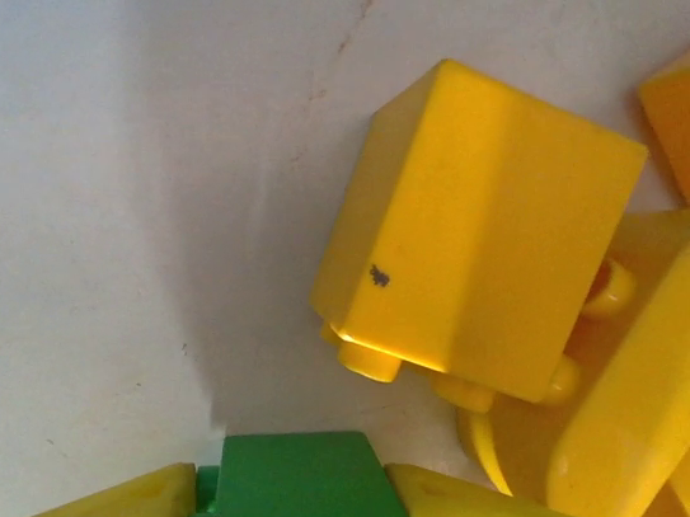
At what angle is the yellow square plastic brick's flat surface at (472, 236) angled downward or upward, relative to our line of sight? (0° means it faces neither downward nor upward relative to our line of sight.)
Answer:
2 degrees down
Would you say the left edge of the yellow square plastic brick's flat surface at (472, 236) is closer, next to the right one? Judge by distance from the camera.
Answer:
yes
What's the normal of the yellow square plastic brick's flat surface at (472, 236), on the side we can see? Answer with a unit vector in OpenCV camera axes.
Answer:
[0.20, 0.07, -0.98]
